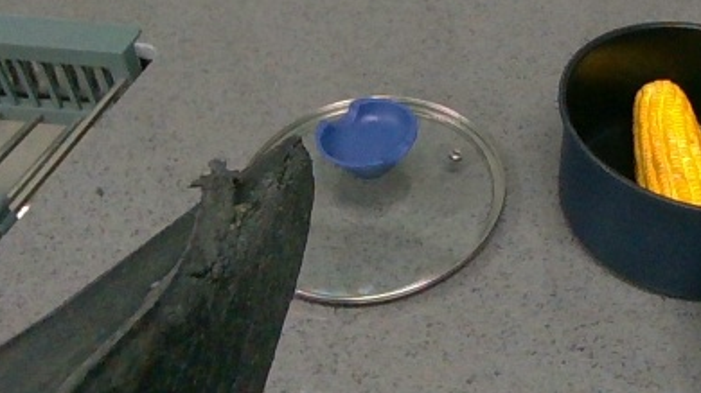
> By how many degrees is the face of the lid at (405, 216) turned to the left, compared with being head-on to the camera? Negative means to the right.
5
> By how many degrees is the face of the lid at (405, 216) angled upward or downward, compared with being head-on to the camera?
42° up.
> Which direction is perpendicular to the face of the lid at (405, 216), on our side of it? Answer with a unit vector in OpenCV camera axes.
(-0.11, -0.69, -0.72)
